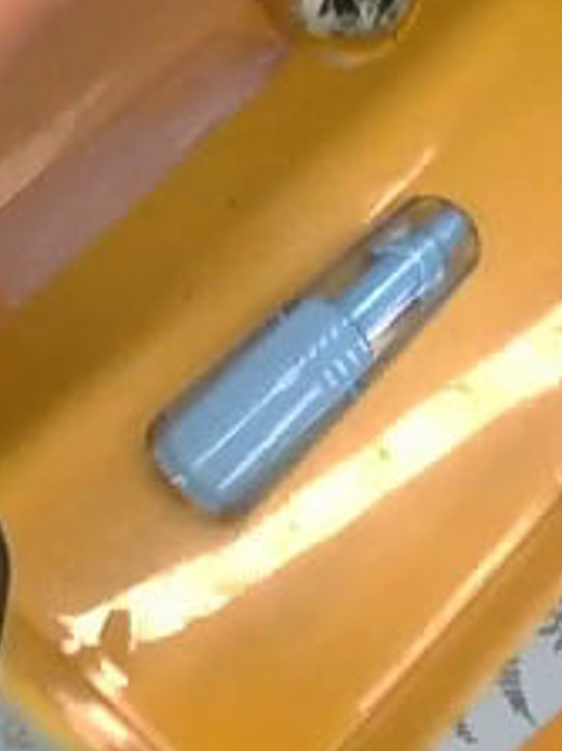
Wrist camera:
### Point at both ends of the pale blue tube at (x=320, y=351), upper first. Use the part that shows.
(x=458, y=209) and (x=183, y=493)

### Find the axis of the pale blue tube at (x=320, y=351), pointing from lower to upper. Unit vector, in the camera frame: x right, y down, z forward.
(0.68, -0.69, 0.24)

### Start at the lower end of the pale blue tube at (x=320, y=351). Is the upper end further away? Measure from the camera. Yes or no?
yes

